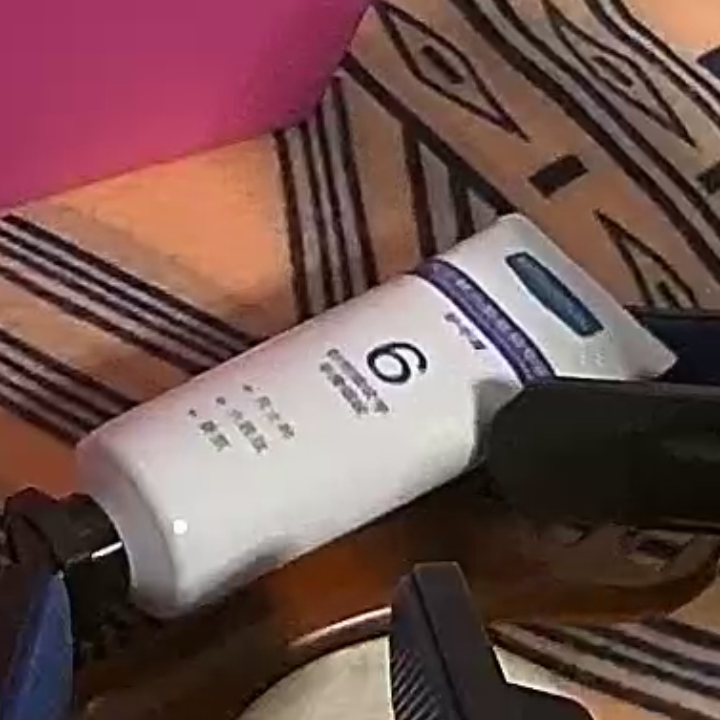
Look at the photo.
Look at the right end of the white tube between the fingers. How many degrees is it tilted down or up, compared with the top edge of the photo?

Up by 33°

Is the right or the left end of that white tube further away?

The right end

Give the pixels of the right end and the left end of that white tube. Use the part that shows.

(607, 247) and (115, 562)

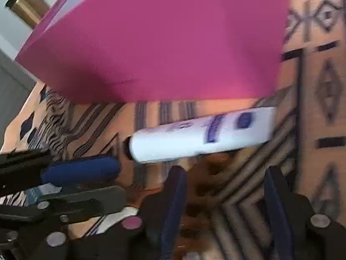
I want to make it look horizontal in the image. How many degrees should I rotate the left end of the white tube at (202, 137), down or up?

Turn it up by 11°

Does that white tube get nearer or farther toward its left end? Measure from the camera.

Farther

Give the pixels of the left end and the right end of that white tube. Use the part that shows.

(126, 151) and (278, 122)

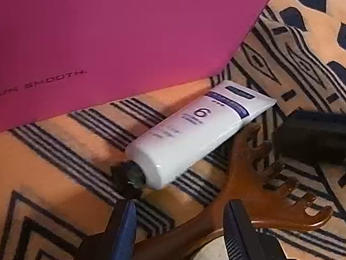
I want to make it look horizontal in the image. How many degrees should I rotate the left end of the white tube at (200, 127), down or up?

Turn it up by 36°

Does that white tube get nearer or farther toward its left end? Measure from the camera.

Nearer

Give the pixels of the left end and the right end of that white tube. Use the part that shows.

(137, 172) and (262, 82)

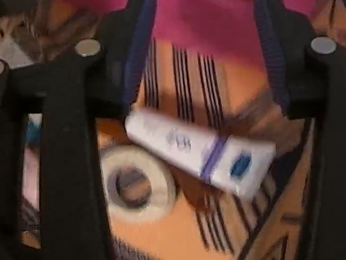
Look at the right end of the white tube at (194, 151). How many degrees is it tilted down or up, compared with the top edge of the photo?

Down by 23°

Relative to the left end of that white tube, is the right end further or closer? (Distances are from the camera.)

Closer

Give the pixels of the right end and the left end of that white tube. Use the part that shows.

(264, 177) and (127, 117)

